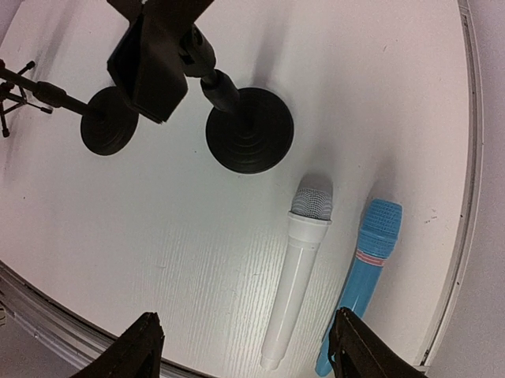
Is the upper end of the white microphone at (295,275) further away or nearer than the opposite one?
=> nearer
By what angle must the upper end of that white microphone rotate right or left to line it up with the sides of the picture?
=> turn it left by 14°
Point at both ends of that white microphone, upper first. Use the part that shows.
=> (316,178) and (268,370)
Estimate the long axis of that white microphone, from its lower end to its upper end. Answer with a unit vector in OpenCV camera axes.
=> x=0.18, y=-0.98, z=-0.08
